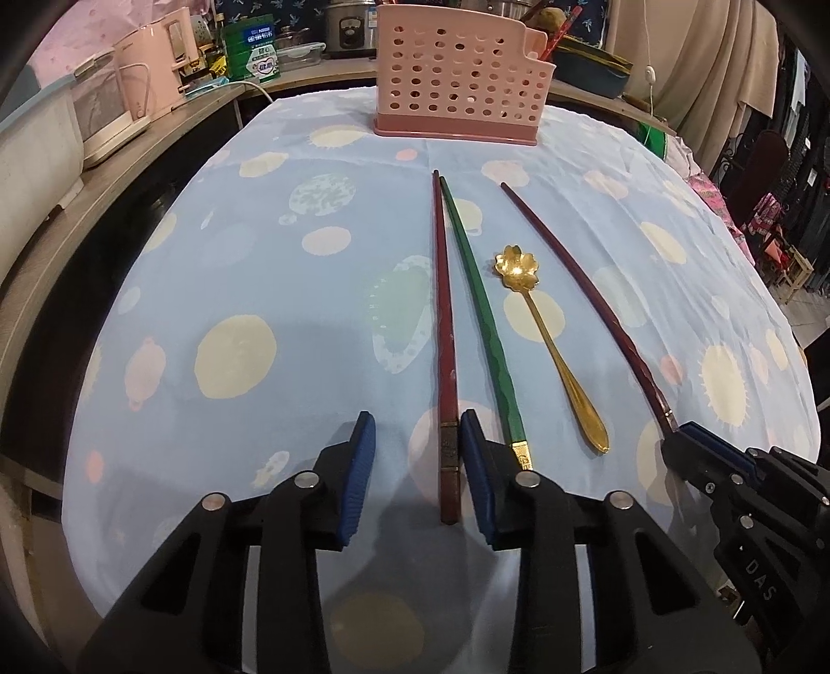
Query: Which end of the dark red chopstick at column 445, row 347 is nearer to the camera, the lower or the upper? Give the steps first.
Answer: Ends: lower column 449, row 524; upper column 435, row 170
Axis, upper to lower (right, down, forward): x=-0.02, y=0.84, z=-0.55
Result: lower
